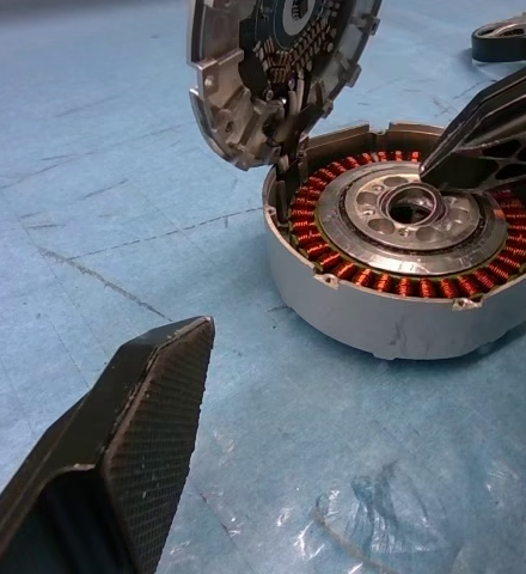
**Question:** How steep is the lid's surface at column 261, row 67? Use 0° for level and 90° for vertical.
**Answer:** 87 deg

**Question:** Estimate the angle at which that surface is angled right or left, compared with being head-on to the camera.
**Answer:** 57 deg right

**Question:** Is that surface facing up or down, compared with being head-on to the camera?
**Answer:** Down

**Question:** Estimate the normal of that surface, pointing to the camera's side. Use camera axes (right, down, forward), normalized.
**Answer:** [0.83, 0.39, -0.40]

